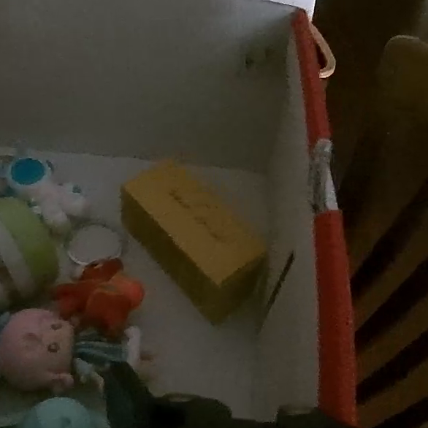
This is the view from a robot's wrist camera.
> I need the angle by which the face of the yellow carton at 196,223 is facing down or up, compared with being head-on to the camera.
38° up.
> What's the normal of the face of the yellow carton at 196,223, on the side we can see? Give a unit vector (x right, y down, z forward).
x=0.11, y=-0.63, z=-0.77
